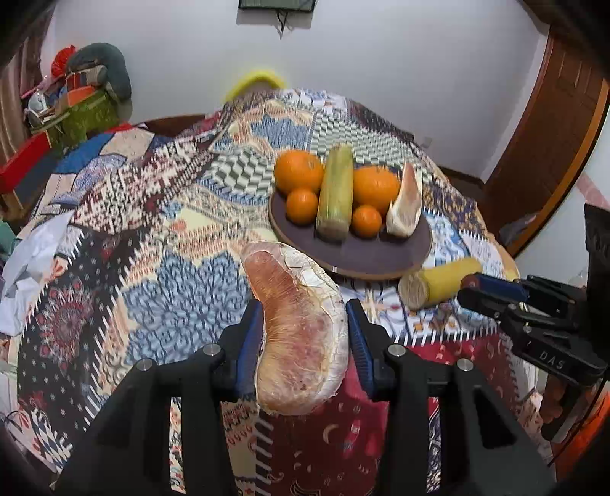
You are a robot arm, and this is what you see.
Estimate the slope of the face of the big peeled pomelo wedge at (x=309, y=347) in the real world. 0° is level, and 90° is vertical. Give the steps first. Normal (right, down, forward): x=-0.12, y=-0.56, z=-0.82
Up: x=0.19, y=-0.66, z=-0.73
Result: 19 deg
